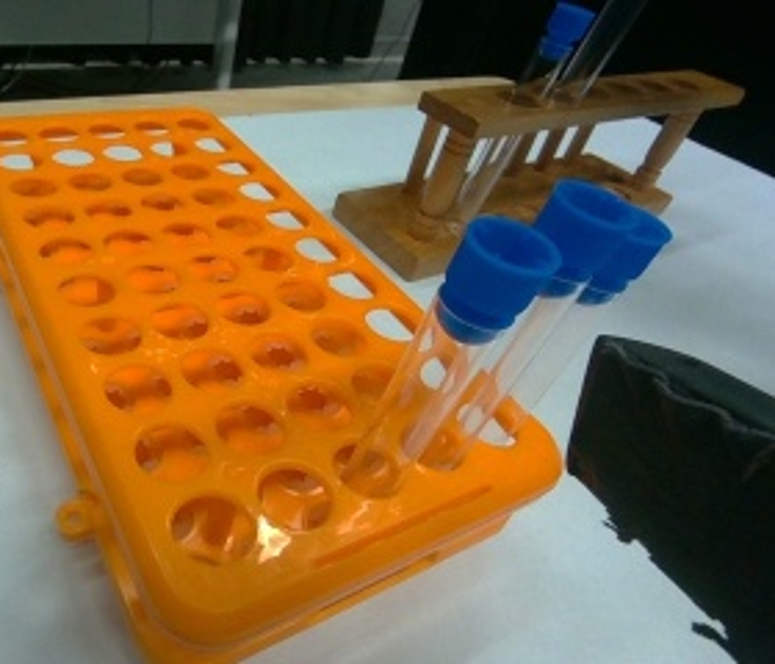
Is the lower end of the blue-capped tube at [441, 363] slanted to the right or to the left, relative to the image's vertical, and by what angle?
To the left by 31 degrees.
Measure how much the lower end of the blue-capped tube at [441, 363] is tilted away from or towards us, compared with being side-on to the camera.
Away from us by 46 degrees.
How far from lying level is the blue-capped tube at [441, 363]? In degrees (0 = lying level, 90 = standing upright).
84 degrees.
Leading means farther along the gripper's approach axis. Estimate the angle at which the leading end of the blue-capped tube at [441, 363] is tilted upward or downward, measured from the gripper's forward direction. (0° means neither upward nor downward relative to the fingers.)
Downward by 60 degrees.
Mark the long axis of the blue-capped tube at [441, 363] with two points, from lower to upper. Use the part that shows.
[361, 494] and [525, 224]
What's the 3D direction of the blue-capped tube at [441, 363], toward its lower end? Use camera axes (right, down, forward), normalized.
(-0.31, 0.67, 0.67)
